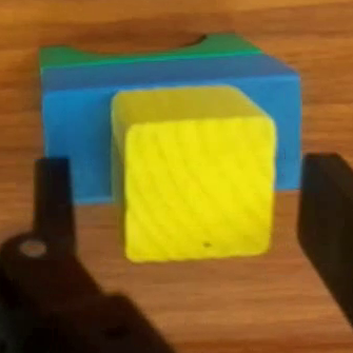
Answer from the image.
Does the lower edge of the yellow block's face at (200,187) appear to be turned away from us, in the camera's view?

Yes.

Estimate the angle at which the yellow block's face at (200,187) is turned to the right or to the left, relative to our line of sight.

12° to the right.

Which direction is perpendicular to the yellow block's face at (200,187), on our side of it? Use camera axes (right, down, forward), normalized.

x=0.16, y=0.34, z=-0.93

